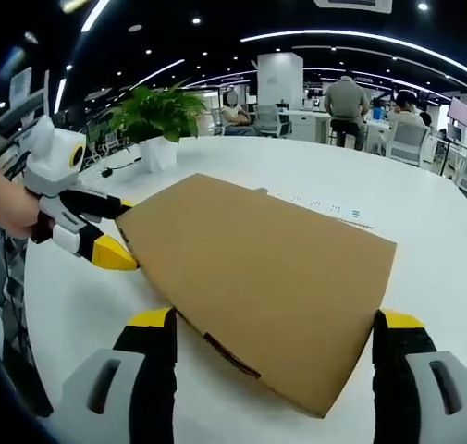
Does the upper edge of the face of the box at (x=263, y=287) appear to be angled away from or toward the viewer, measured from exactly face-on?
Away from the viewer.
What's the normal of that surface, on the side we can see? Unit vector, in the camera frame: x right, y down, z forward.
x=-0.16, y=-0.80, z=-0.58
